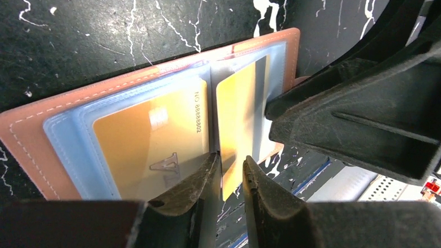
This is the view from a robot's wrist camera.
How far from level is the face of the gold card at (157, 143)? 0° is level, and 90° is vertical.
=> 3°
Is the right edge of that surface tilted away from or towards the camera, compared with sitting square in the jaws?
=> away from the camera
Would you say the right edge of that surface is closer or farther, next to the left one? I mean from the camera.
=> farther
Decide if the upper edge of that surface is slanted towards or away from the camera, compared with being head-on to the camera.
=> towards the camera
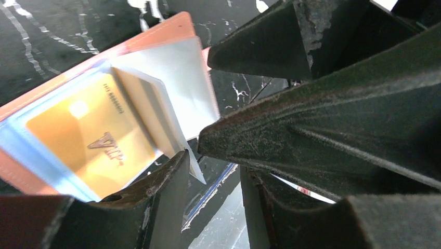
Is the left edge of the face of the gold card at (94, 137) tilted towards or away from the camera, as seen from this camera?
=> towards the camera
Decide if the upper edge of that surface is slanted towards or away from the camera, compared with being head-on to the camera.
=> towards the camera
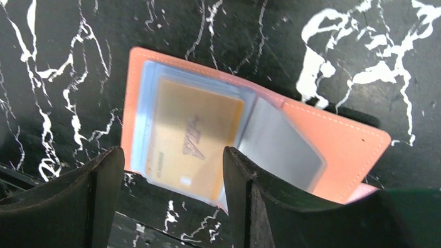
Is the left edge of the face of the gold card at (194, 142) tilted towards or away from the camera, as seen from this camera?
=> away from the camera
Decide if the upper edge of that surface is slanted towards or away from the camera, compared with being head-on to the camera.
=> towards the camera
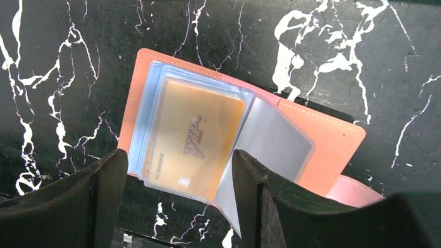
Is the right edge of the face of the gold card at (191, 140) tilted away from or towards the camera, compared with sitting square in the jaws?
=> towards the camera
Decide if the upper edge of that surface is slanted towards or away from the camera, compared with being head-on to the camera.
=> towards the camera
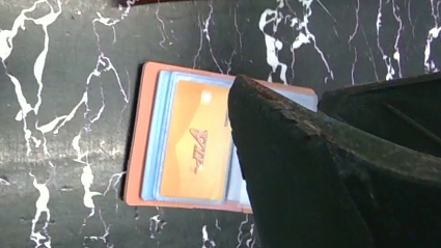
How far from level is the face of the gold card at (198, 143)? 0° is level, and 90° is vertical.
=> 1°
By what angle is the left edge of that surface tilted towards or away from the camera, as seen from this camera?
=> towards the camera by 31°
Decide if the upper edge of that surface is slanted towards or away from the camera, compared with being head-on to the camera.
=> towards the camera
